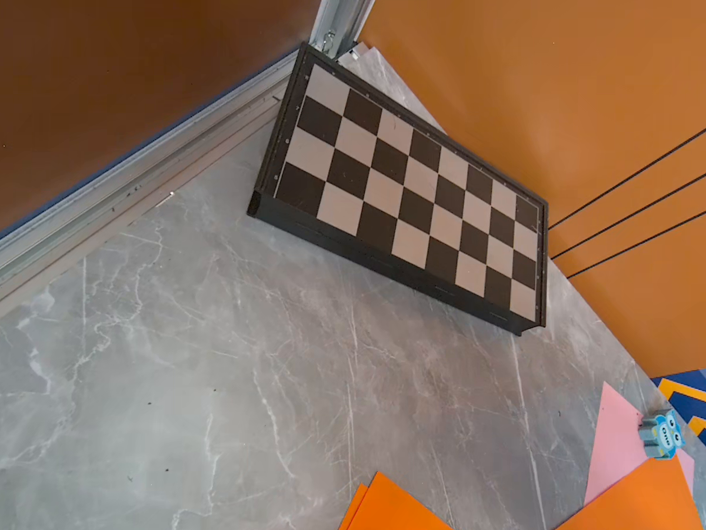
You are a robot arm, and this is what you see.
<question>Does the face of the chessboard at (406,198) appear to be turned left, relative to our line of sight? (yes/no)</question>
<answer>no</answer>
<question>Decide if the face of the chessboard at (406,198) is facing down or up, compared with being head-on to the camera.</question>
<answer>up</answer>
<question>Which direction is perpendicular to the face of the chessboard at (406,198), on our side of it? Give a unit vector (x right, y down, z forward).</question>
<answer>(0.39, -0.40, -0.83)</answer>
